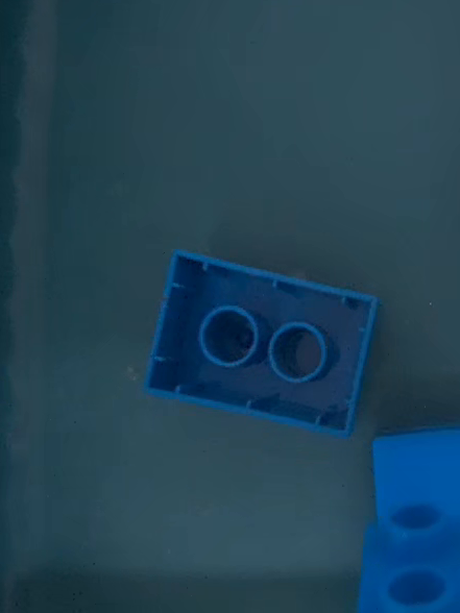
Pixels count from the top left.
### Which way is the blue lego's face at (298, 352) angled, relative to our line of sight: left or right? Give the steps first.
Normal (right, down, forward): x=-0.26, y=-0.04, z=-0.96
Result: Left

